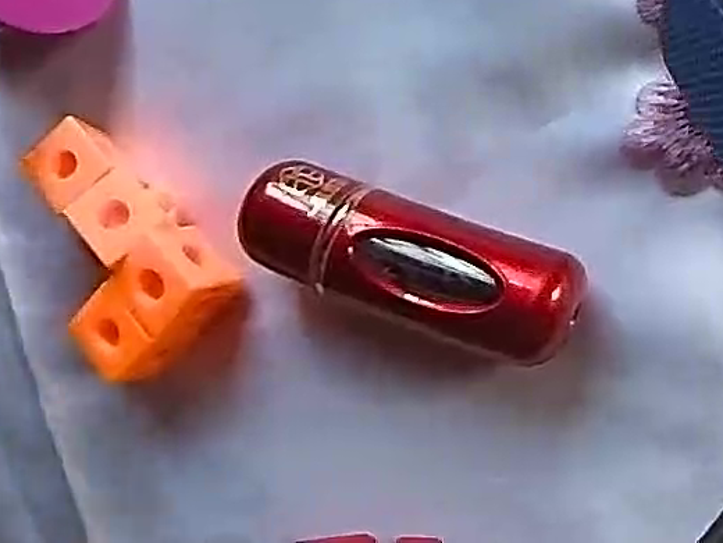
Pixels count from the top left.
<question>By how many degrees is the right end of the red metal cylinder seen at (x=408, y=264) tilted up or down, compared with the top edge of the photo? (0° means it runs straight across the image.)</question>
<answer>21 degrees down</answer>
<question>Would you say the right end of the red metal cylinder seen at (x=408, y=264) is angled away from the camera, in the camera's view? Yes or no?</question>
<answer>no</answer>
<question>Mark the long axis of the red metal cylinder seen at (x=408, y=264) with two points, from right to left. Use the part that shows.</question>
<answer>(x=575, y=320) and (x=246, y=195)</answer>
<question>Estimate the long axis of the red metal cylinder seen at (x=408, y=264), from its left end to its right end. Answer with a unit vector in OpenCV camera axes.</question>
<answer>x=0.86, y=0.40, z=-0.33</answer>
